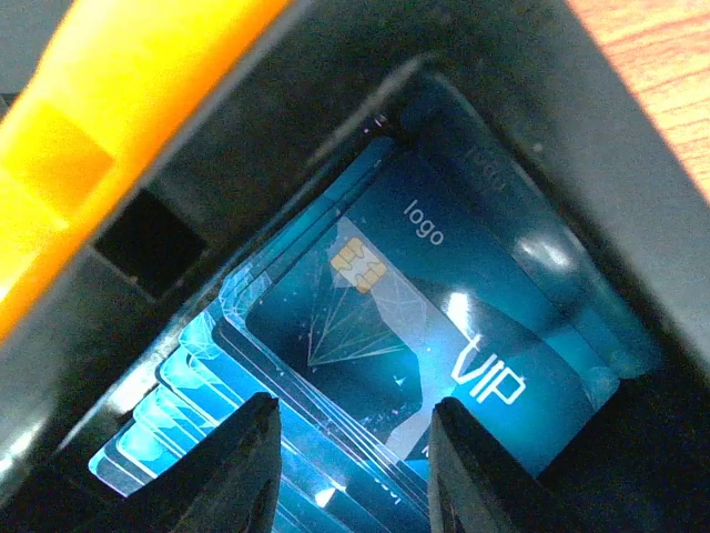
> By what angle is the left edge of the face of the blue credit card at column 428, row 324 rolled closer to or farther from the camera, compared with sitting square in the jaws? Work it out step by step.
Normal (right, down, forward): x=0.17, y=0.14, z=-0.98
Line between the fingertips: x=1.00, y=-0.01, z=-0.02
Result: 11 deg closer to the camera.
